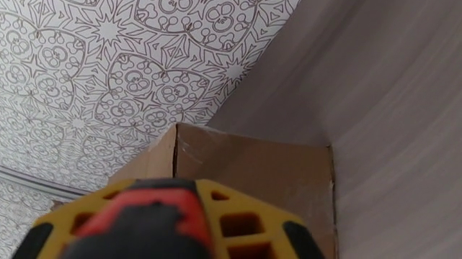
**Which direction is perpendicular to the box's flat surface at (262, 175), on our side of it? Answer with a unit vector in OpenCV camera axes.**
(0.51, -0.35, -0.79)

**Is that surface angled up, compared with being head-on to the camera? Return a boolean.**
True

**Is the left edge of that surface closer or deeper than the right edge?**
Closer.

